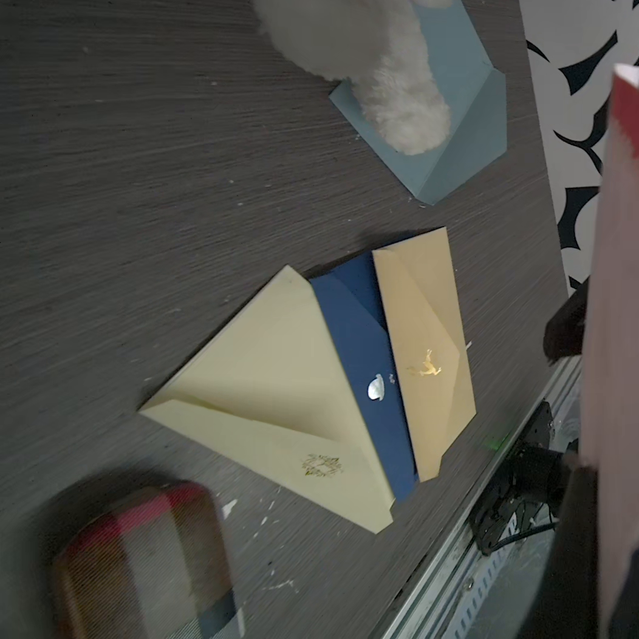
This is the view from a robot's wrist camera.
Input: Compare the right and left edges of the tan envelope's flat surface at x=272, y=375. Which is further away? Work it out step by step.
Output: Normal (right, down, forward): x=0.58, y=0.06, z=-0.82
Result: the right edge
